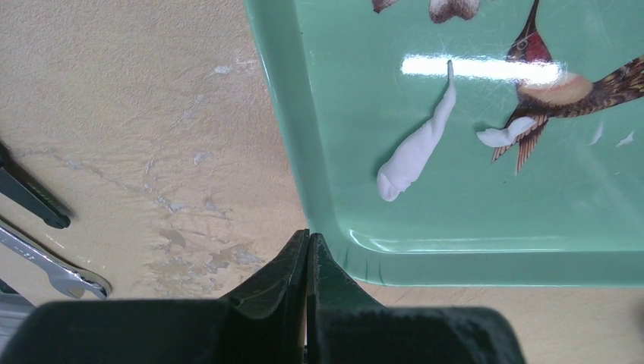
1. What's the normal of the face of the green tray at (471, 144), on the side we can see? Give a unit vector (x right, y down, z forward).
x=-0.11, y=0.67, z=-0.74
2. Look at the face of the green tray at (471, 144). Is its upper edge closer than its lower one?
yes
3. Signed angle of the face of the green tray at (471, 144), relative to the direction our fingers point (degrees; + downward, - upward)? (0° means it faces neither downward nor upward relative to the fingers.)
-5
